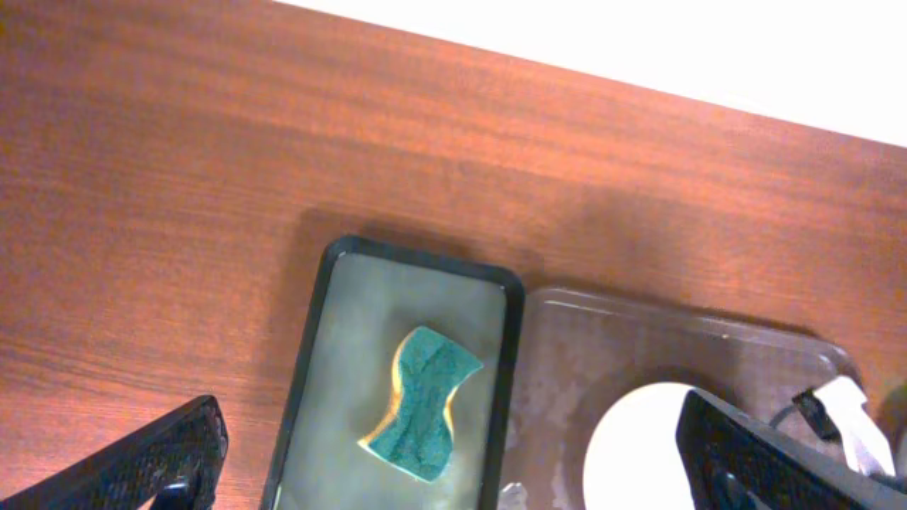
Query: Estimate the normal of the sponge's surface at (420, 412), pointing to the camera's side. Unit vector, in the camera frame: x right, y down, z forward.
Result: (0.24, -0.26, -0.94)
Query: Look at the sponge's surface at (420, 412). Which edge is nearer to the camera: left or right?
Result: The left edge
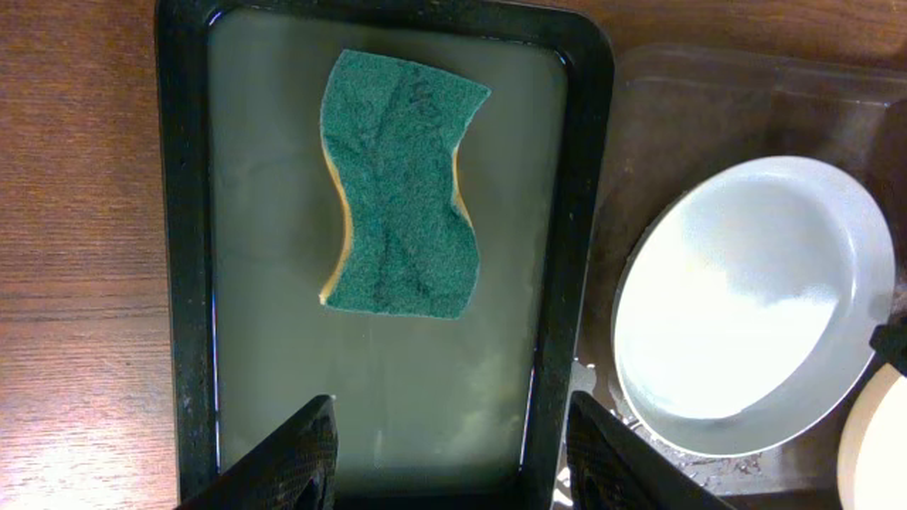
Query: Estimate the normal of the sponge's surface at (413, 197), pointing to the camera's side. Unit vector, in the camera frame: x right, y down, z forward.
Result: (0.16, 0.22, -0.96)
